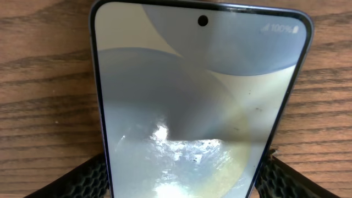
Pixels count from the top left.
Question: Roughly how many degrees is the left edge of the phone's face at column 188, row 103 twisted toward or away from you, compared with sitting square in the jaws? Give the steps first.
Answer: Normal (right, down, forward): [-0.02, 0.44, -0.90]
Line between the fingertips: [1.00, 0.01, 0.00]
Result: Away from me by 1 degree

